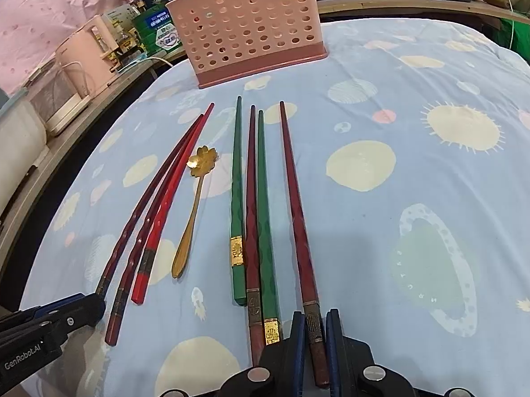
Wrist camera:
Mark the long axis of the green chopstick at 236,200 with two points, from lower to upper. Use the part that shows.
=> 240,305 and 240,96
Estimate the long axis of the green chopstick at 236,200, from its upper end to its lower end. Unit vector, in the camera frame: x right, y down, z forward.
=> (0.08, 0.68, -0.73)
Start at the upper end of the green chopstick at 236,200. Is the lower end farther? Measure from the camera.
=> No
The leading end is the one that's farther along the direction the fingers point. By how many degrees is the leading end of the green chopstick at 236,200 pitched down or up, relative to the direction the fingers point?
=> 41° up
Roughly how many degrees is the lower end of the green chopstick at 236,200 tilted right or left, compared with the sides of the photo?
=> 0°
